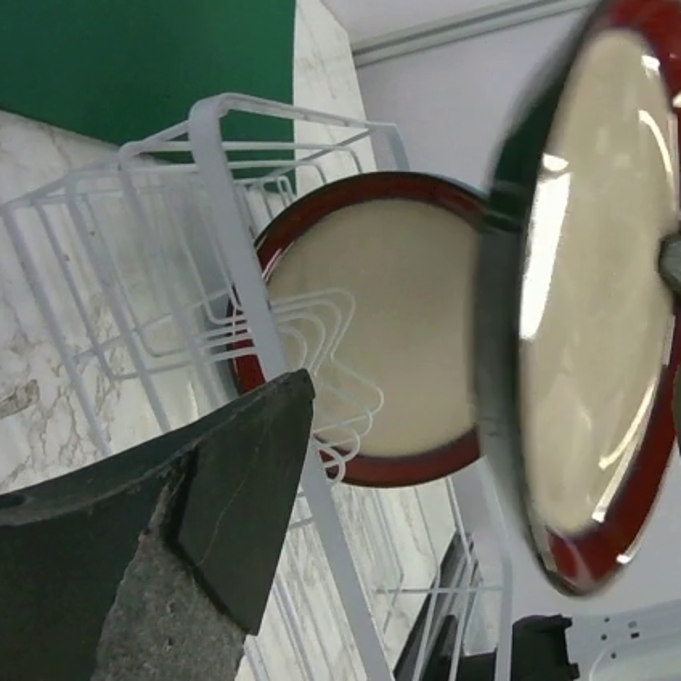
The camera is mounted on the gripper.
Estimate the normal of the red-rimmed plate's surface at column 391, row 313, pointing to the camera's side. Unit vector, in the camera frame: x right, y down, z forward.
[-0.06, 0.17, -0.98]

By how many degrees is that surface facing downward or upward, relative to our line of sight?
Down by 7 degrees

